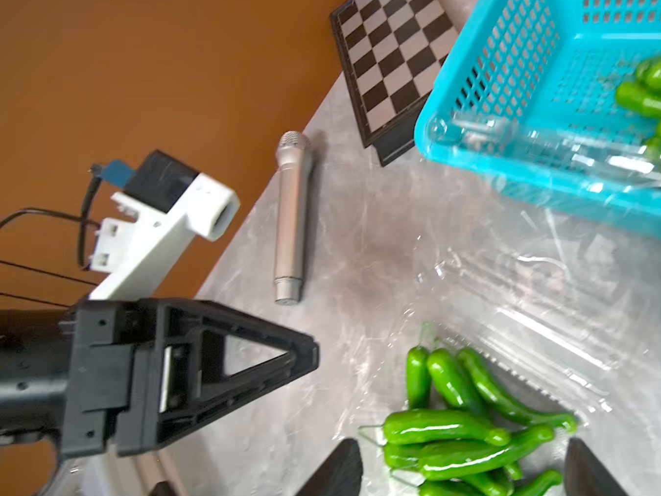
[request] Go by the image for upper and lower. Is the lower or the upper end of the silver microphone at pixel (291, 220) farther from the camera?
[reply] upper
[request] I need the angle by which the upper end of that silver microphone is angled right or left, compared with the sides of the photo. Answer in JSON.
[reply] {"direction": "right", "degrees": 3}
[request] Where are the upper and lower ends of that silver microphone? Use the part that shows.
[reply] (296, 131) and (287, 304)
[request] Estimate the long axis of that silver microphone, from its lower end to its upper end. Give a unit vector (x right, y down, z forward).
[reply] (0.01, -0.91, 0.42)
